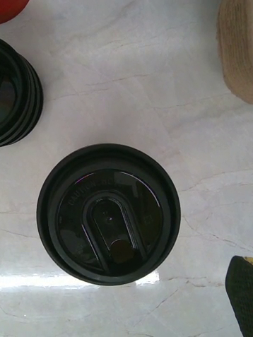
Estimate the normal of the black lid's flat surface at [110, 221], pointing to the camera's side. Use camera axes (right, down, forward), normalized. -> x=0.09, y=0.02, z=-1.00
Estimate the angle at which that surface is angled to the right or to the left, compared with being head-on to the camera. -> right by 2 degrees
